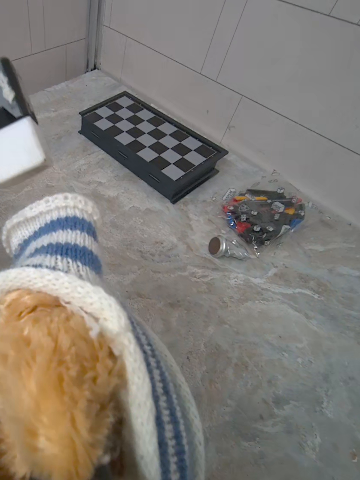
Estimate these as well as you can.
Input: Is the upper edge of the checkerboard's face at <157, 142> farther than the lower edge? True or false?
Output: true
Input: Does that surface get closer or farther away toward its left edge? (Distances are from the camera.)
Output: closer
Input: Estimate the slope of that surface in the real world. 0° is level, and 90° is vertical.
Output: 1 deg
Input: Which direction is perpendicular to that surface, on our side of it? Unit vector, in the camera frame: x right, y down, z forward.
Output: x=0.29, y=-0.63, z=-0.72
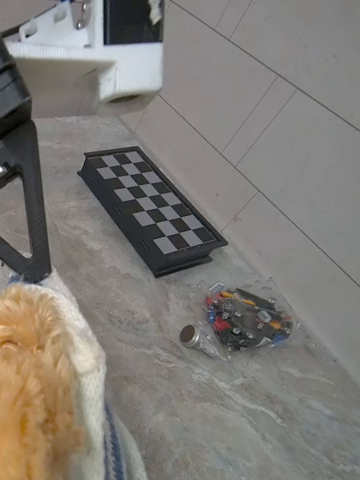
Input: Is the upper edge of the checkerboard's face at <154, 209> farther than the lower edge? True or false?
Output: true
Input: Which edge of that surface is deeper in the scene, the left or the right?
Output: right
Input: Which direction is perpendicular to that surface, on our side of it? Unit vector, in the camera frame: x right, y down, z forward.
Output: x=0.49, y=-0.67, z=-0.55
